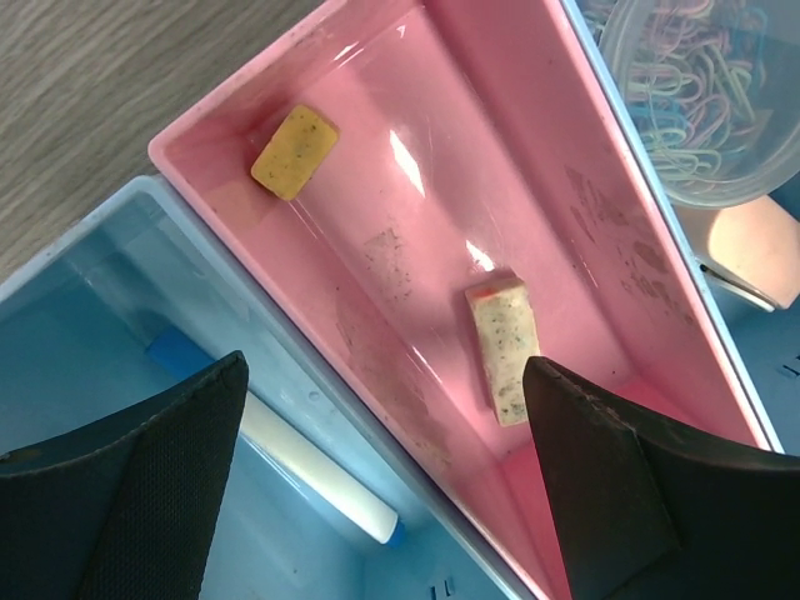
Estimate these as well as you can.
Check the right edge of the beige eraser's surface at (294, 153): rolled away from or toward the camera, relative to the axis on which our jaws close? Away from the camera.
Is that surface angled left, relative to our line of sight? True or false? False.
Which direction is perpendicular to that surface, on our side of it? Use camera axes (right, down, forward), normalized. [0.34, 0.27, -0.90]
